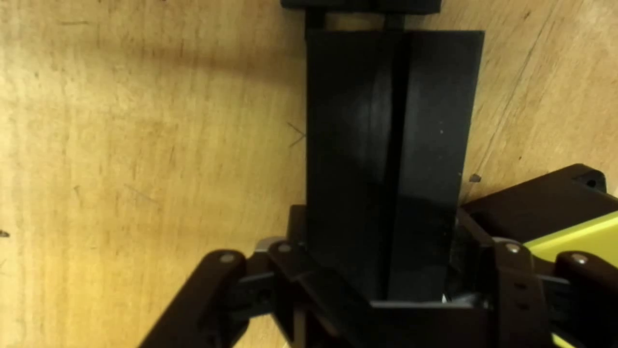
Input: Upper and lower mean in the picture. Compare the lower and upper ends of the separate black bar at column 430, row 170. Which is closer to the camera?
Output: the upper end
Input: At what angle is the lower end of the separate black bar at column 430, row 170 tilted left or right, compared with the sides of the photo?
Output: left by 7°
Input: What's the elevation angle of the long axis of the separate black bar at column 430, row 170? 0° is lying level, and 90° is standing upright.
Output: 0°
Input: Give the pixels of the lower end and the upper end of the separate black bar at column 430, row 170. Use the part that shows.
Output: column 412, row 304 and column 448, row 31
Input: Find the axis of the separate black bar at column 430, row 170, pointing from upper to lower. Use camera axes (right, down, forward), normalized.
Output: (0.00, 0.94, 0.34)
